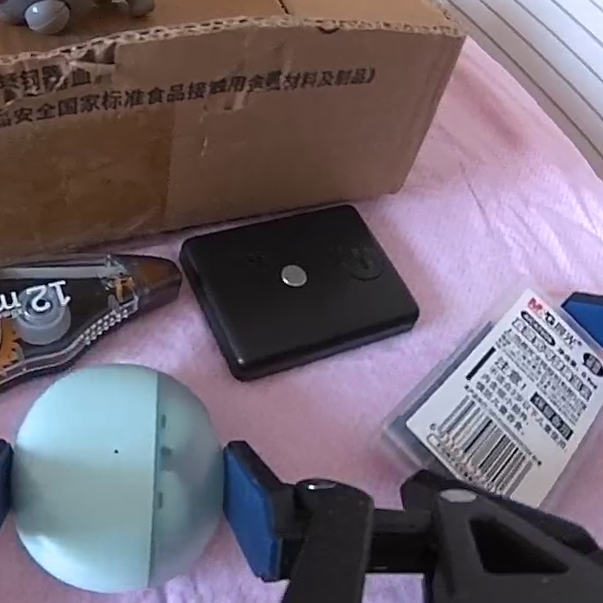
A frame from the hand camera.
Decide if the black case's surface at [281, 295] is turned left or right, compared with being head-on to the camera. Right
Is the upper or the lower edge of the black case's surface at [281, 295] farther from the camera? Upper
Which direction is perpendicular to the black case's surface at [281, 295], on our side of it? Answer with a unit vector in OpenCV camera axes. x=0.28, y=-0.54, z=-0.80
